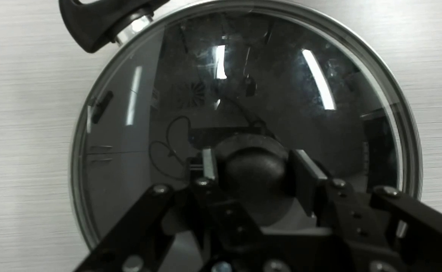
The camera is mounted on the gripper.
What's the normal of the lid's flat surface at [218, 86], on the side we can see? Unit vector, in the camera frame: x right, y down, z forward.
x=0.05, y=0.10, z=-0.99

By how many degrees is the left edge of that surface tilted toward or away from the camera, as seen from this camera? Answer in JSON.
{"direction": "toward", "degrees": 2}

